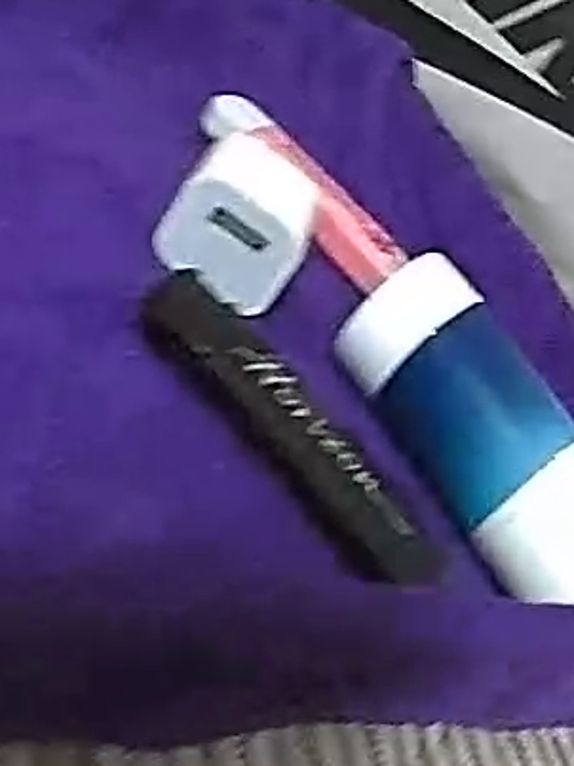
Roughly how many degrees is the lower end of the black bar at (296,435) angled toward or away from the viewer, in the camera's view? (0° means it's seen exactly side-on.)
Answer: Toward the viewer by 3°
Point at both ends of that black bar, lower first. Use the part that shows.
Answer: (426,595) and (155,285)
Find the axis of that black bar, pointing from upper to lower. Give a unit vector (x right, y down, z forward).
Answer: [0.69, 0.72, -0.08]
